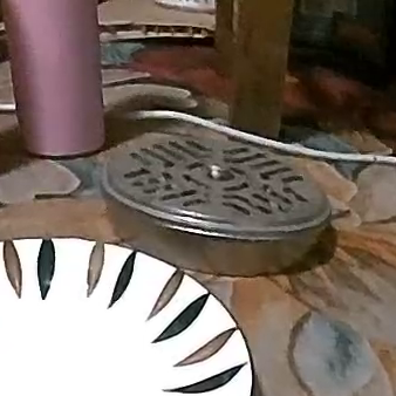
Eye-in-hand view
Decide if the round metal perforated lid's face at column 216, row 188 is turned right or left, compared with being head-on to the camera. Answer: right
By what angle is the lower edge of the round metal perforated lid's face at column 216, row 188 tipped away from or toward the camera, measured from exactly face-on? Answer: toward the camera by 64 degrees
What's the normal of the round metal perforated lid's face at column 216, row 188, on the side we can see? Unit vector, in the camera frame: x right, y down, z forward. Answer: (0.08, -0.89, -0.45)
